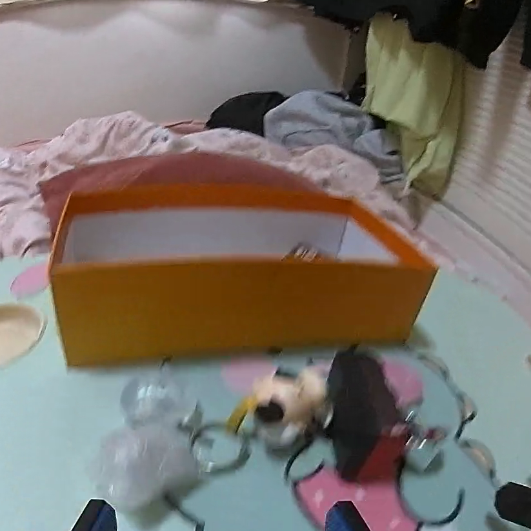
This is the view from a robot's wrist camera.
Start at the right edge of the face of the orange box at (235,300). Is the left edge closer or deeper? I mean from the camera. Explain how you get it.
Normal (right, down, forward): x=0.31, y=0.50, z=-0.81
Result: Closer
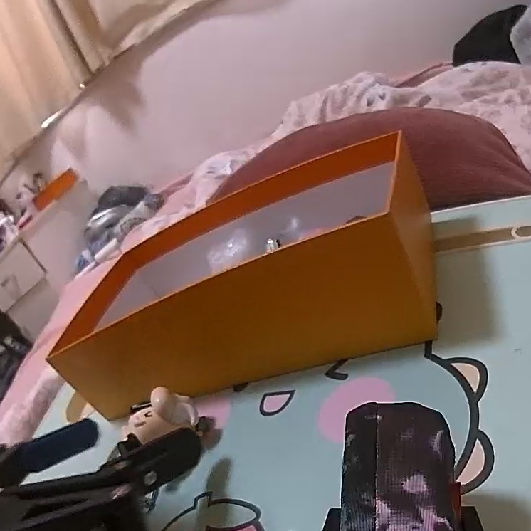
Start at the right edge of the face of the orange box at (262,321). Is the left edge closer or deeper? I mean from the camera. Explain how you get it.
Normal (right, down, forward): x=-0.24, y=0.55, z=-0.80
Result: Deeper
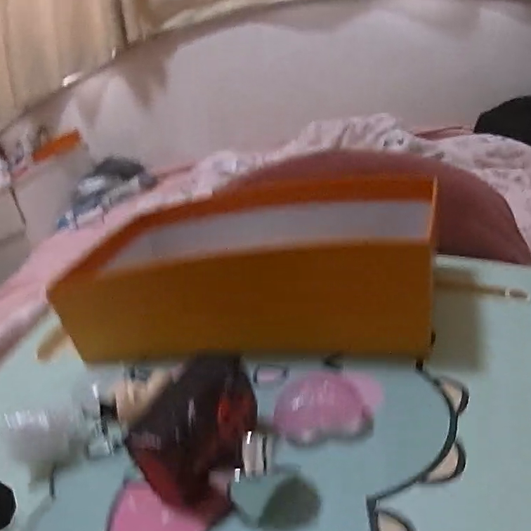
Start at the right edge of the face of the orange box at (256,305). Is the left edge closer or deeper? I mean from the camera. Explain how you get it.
Normal (right, down, forward): x=-0.32, y=0.46, z=-0.83
Result: Deeper
